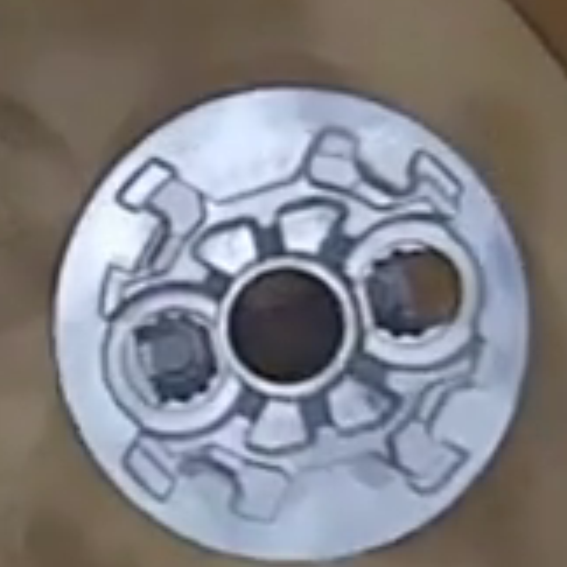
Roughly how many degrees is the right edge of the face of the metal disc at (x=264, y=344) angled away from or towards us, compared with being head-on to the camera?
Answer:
1° away
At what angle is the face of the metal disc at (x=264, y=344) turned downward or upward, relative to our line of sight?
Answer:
2° down
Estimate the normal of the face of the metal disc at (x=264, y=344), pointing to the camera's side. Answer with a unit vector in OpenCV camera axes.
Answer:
(0.03, 0.00, -1.00)
